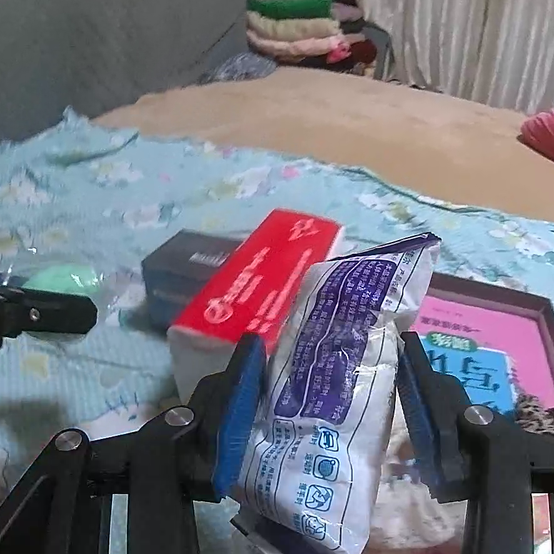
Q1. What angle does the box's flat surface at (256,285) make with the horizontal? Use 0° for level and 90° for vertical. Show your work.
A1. Normal (right, down, forward): [0.04, -0.81, -0.58]
Up: [0.04, -0.78, -0.62]
Result: 3 degrees

